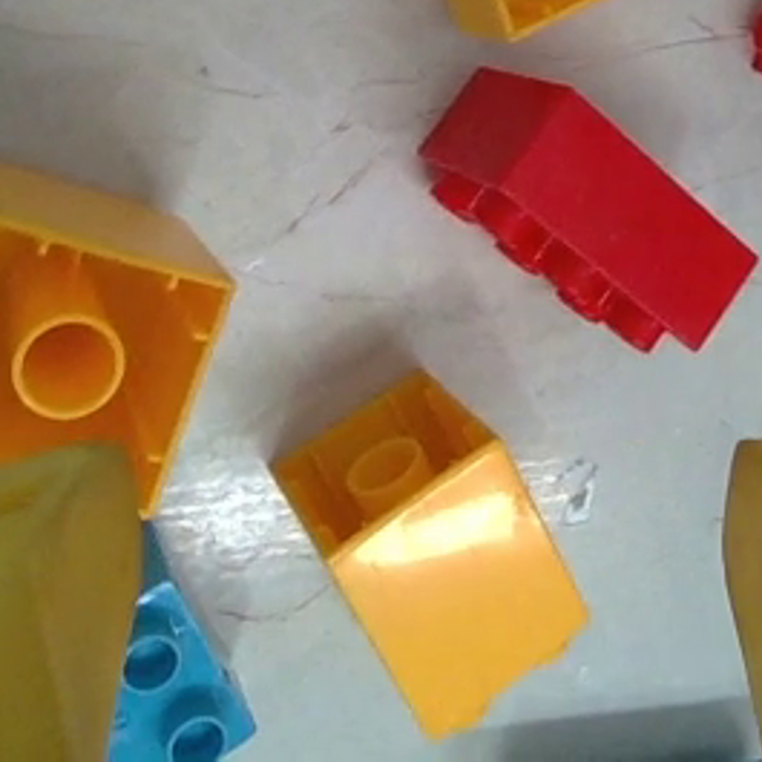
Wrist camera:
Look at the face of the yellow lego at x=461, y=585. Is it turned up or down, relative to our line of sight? down
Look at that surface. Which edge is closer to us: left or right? left
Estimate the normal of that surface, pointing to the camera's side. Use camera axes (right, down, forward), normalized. [0.35, 0.34, -0.87]
